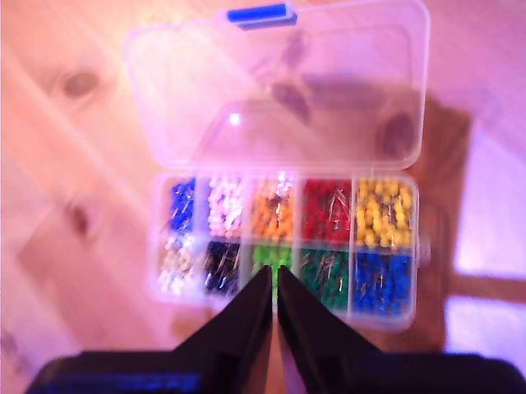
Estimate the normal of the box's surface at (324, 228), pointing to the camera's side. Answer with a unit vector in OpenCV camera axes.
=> (-0.31, -0.16, -0.94)
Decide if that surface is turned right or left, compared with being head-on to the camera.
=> left
